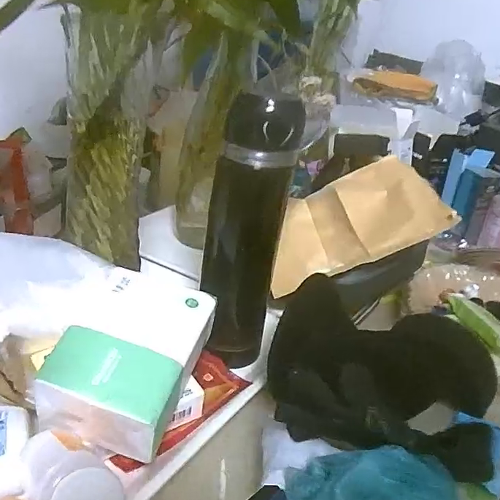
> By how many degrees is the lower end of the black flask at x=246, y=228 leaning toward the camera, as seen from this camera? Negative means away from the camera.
-24
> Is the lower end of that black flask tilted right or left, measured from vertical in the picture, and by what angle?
left by 8°
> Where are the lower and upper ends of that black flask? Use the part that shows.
x=231, y=368 and x=269, y=91
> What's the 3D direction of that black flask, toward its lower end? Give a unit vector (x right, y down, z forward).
[-0.11, 0.90, 0.42]
